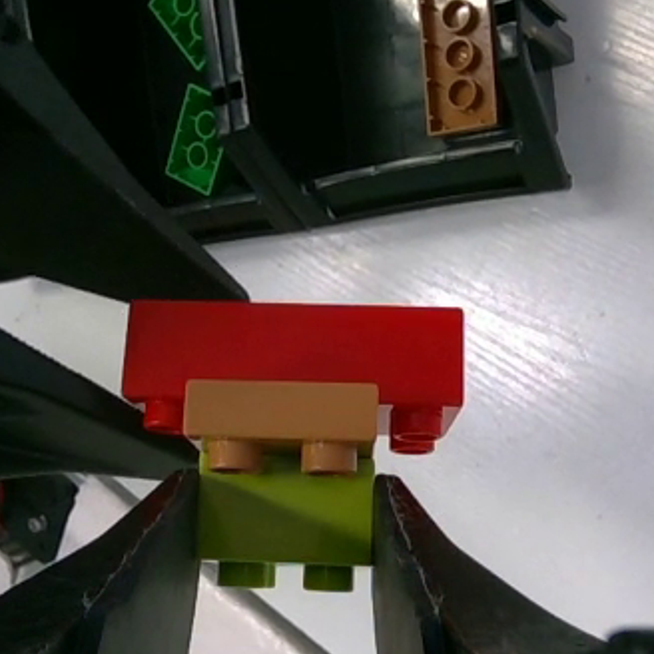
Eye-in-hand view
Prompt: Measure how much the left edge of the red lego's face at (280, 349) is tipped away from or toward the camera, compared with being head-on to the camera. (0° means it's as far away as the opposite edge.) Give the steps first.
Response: Normal (right, down, forward): x=-0.04, y=-0.23, z=-0.97
Result: 6 degrees away

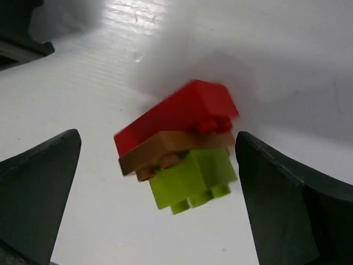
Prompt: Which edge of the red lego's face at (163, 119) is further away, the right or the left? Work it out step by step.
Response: Normal (right, down, forward): x=-0.55, y=-0.08, z=-0.83
Result: left

